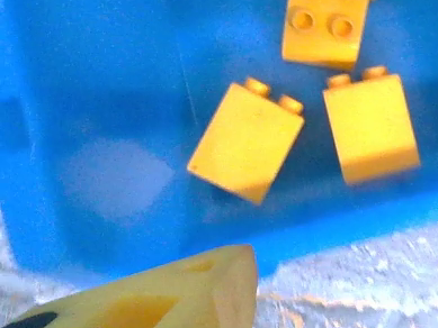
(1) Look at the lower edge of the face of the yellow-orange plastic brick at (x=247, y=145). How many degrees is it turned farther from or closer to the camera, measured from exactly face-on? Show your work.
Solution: Normal (right, down, forward): (-0.21, 0.14, -0.97)
Result: farther from the camera by 6°
